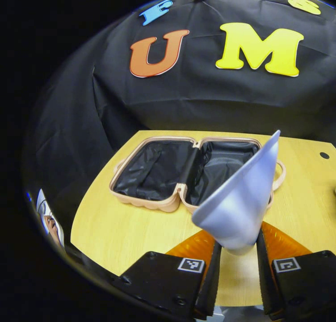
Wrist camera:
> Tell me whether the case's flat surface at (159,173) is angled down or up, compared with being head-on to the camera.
up
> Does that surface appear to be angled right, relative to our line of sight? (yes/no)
no
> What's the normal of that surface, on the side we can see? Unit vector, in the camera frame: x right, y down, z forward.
x=-0.22, y=-0.72, z=-0.66
